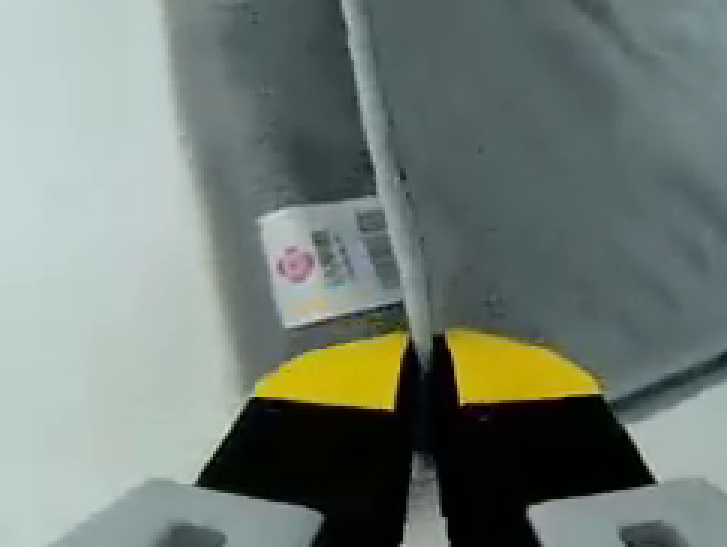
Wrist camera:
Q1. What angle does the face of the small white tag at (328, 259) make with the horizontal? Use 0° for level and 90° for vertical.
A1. 1°

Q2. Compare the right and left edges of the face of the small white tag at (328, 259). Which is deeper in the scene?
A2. the right edge

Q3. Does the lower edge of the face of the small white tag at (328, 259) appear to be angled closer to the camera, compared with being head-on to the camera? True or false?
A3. true

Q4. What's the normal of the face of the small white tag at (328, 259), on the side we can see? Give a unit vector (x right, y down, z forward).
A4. (0.35, -0.37, -0.86)

